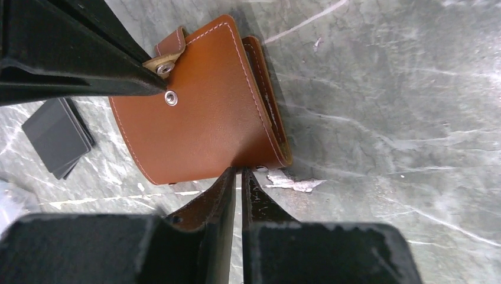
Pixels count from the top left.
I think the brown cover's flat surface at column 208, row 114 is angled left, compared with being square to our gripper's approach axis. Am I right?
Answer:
yes
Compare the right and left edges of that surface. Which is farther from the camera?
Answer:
the left edge
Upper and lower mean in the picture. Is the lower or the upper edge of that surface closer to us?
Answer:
the upper edge
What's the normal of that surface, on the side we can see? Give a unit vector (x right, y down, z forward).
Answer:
x=-0.36, y=0.41, z=-0.84
